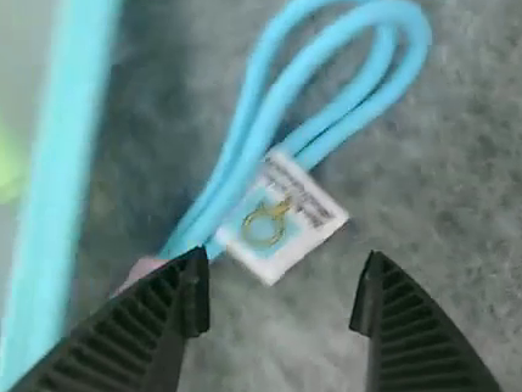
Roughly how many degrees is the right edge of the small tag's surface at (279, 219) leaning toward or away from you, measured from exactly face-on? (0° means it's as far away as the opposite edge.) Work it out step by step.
Normal (right, down, forward): (0.04, 0.10, -0.99)
Result: 4° away from me
